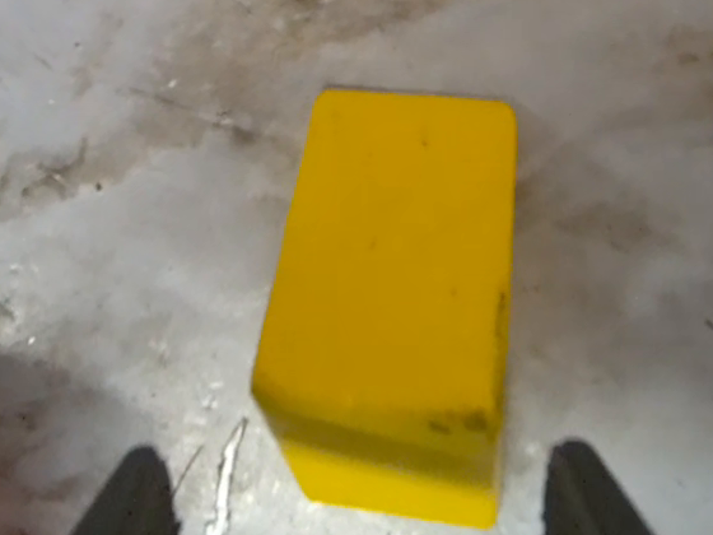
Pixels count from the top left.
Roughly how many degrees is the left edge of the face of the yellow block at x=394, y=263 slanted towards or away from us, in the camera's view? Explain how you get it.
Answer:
Normal (right, down, forward): (-0.11, -0.45, -0.89)
Result: 5 deg away
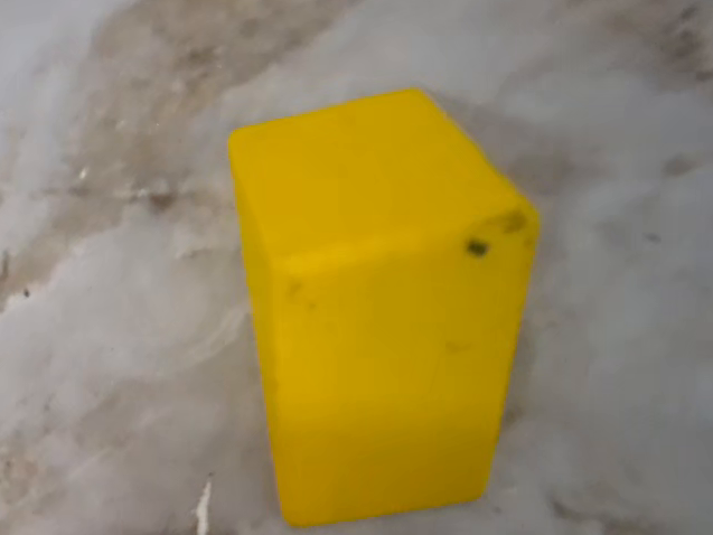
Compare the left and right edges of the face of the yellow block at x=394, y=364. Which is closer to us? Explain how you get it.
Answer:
Normal (right, down, forward): (0.25, 0.46, -0.85)
Result: Left
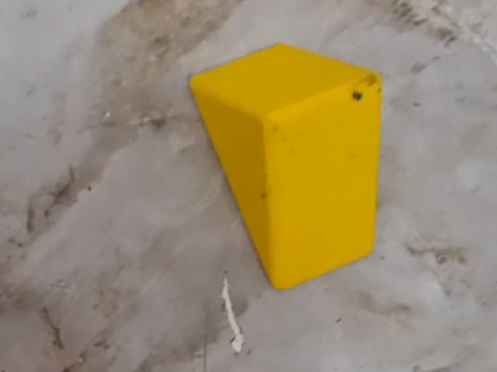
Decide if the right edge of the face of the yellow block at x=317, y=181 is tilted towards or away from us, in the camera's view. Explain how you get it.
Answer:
Normal (right, down, forward): (0.46, 0.31, -0.83)
Result: Away
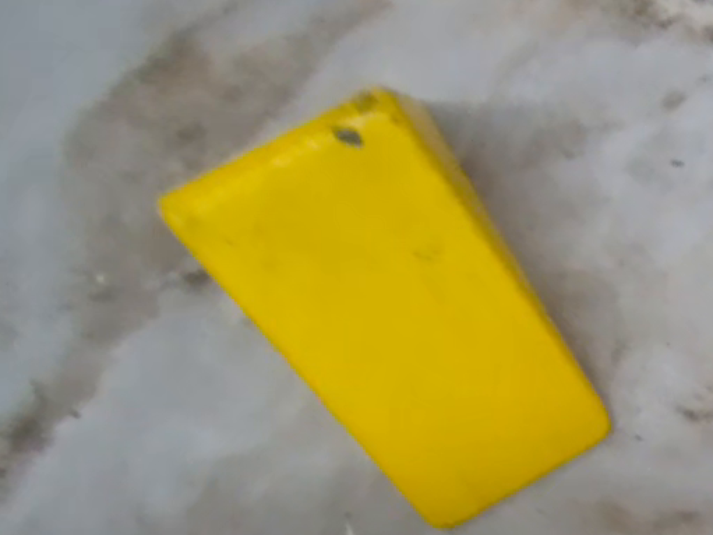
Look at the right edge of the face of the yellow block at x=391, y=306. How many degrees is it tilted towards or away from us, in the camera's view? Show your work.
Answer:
Normal (right, down, forward): (-0.16, 0.10, -0.98)
Result: 8 deg towards
